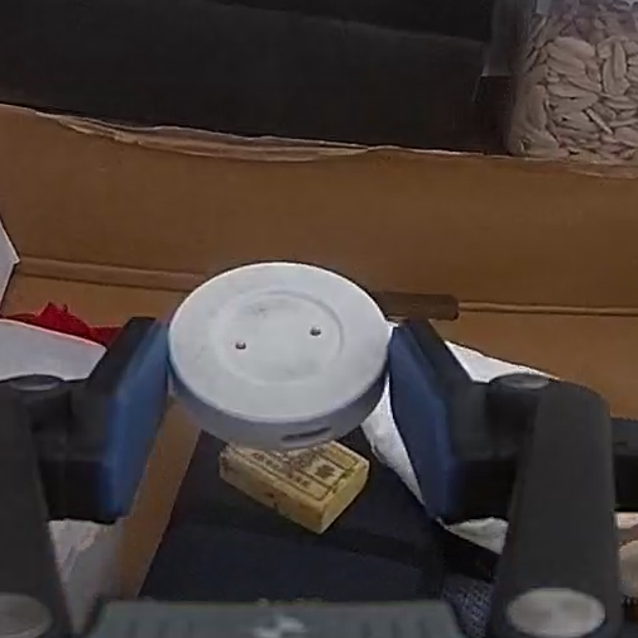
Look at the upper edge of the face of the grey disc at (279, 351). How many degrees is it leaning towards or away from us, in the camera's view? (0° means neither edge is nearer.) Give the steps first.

Normal (right, down, forward): x=0.03, y=-0.58, z=-0.81
Result: Away by 33°.

